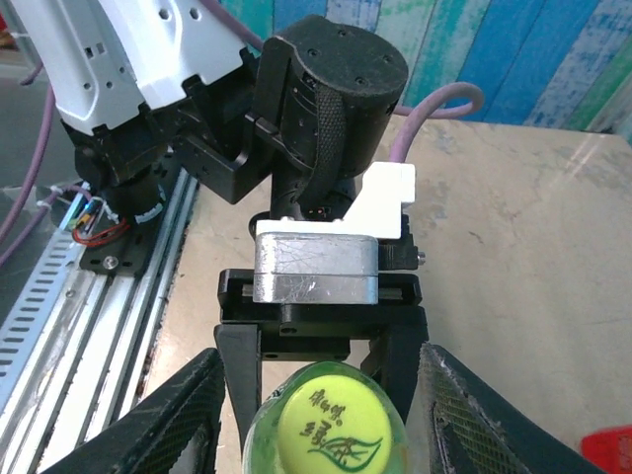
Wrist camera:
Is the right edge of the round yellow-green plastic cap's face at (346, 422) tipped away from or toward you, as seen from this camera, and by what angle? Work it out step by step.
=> Normal (right, down, forward): [0.07, -0.54, -0.84]
Result: 8° away
